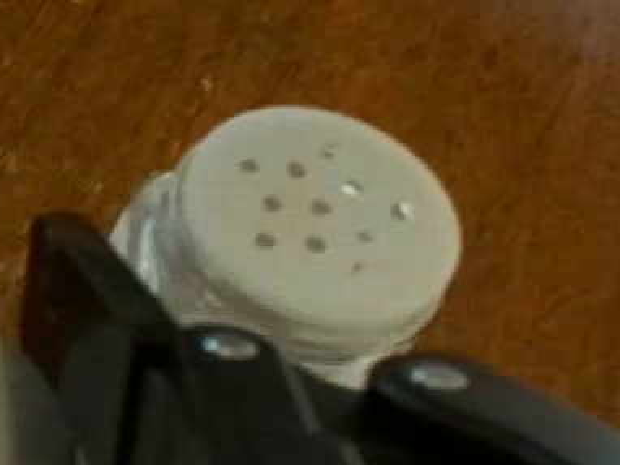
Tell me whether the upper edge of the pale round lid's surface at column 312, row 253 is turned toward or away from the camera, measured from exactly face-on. Away
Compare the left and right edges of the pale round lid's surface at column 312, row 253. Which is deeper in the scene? Right
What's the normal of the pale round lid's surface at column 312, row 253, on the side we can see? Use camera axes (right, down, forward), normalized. [0.36, -0.50, -0.79]
